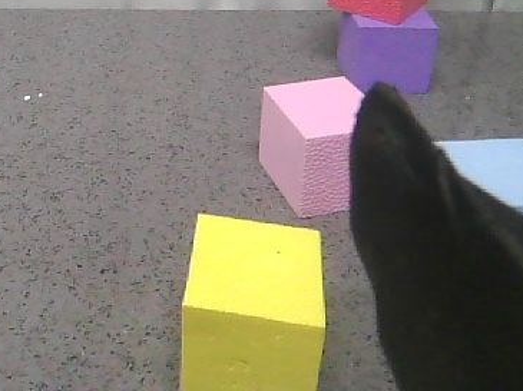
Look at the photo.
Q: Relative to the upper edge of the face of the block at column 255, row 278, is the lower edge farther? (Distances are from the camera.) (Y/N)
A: N
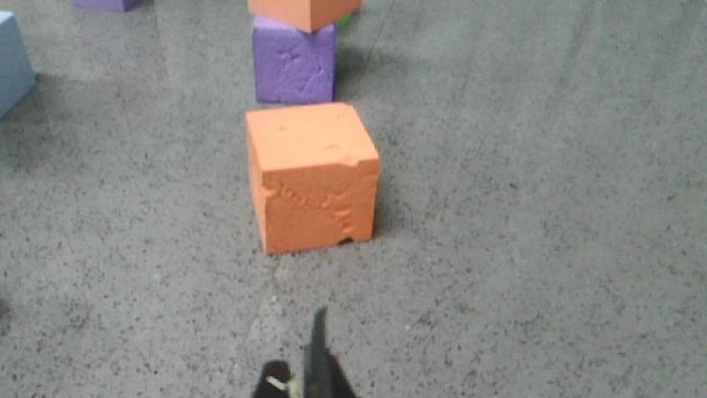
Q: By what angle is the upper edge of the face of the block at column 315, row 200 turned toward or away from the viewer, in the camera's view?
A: toward by 38 deg
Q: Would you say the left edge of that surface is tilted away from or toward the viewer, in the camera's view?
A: toward
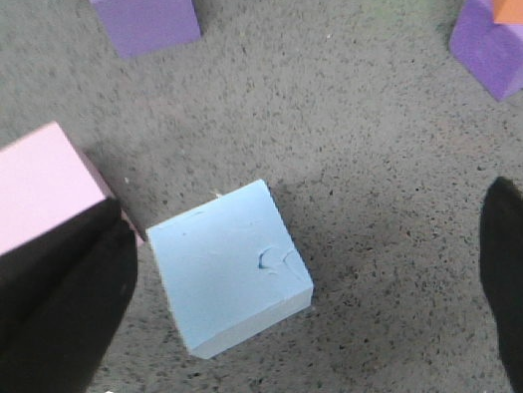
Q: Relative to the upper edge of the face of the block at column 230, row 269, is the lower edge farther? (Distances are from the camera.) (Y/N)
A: N
